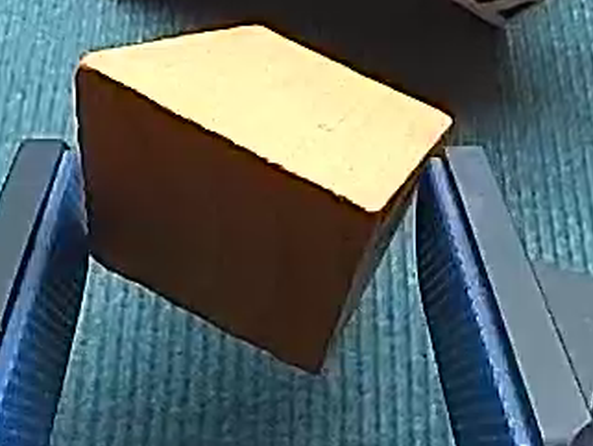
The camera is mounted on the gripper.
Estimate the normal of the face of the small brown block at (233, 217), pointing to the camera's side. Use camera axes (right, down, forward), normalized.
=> [-0.44, 0.70, -0.56]
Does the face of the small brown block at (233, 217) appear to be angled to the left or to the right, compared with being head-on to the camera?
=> To the left
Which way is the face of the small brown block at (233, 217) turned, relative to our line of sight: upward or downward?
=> Downward
